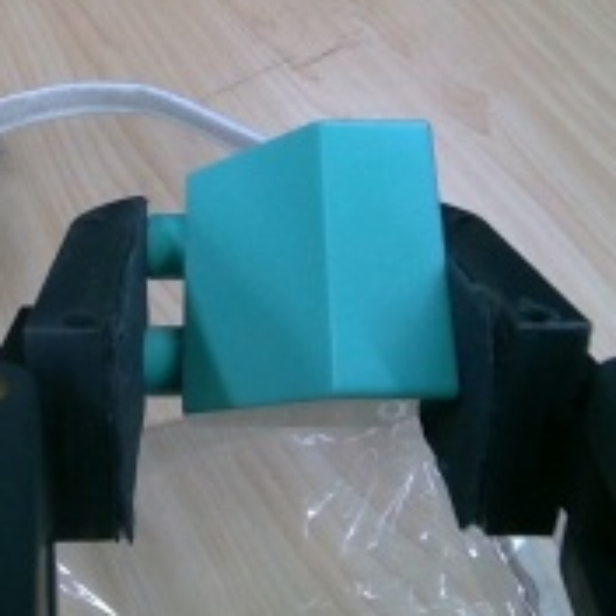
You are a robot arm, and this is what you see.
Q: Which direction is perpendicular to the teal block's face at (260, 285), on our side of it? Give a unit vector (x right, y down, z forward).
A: (-0.59, -0.12, -0.80)
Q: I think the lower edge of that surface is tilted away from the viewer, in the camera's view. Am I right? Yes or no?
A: No.
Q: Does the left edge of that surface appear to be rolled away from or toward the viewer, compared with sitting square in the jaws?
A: Away from the viewer.
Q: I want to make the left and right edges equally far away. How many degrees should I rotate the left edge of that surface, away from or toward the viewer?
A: Turn it toward the viewer by 40°.
